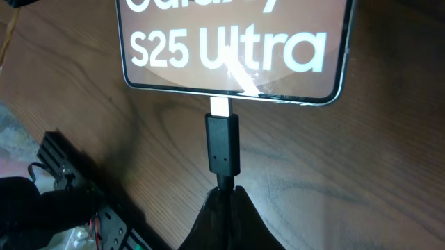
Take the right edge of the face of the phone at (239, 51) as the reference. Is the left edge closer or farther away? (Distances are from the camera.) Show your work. Normal (right, down, forward): [-0.38, 0.28, -0.88]
Result: farther away
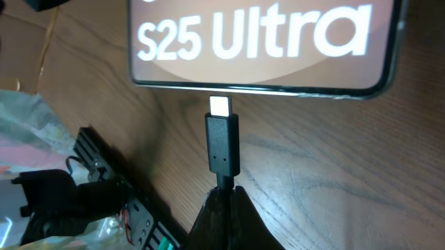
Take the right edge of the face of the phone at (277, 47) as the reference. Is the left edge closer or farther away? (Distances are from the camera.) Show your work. Normal (right, down, forward): [-0.52, 0.17, -0.84]
Result: farther away
